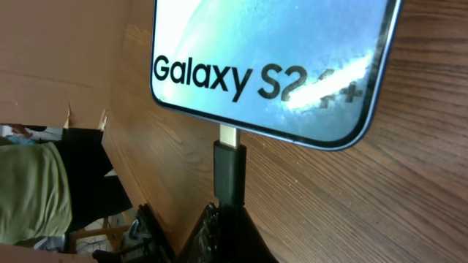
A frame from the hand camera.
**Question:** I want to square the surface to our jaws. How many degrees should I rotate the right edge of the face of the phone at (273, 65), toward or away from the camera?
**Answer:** turn it away from the camera by 34°

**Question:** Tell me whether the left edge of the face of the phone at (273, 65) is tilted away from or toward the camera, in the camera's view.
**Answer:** away from the camera

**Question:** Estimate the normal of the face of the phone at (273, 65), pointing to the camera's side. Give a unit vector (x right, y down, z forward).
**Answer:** (-0.55, 0.11, -0.83)

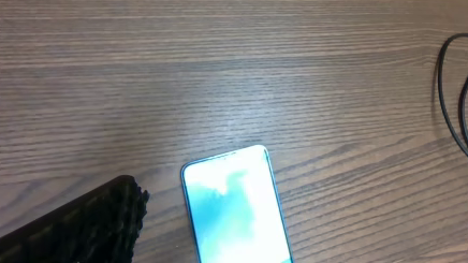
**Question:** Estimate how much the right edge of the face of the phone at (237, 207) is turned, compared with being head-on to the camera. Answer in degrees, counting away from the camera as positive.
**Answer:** 6

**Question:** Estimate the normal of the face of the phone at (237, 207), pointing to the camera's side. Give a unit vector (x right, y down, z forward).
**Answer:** (0.09, -0.06, -0.99)

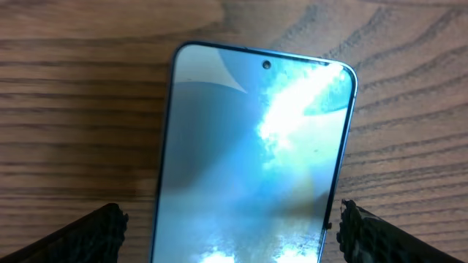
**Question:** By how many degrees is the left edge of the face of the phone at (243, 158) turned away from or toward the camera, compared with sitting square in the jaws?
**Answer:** toward the camera by 1°

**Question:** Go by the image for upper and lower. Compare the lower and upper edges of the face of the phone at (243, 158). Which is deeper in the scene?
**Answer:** the lower edge

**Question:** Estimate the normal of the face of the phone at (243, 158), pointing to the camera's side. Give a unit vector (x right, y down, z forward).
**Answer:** (0.02, 0.14, -0.99)

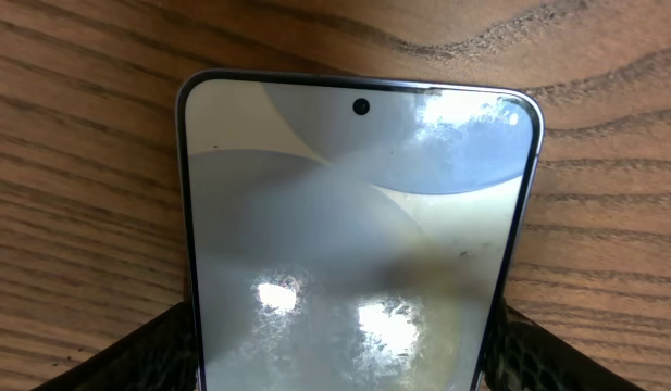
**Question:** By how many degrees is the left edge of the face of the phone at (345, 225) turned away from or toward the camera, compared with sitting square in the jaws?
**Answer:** away from the camera by 1°

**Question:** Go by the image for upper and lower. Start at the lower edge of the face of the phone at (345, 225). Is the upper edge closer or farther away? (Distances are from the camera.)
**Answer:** closer

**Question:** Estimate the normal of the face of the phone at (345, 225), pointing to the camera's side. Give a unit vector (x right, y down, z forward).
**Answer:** (-0.06, 0.29, -0.96)

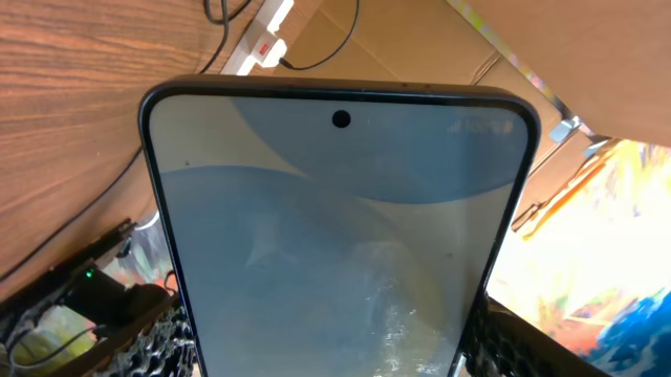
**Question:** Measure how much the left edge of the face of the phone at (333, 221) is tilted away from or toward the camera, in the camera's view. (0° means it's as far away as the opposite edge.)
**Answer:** 0°

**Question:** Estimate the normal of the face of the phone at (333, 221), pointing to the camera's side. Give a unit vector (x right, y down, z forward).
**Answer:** (0.00, 0.44, -0.90)

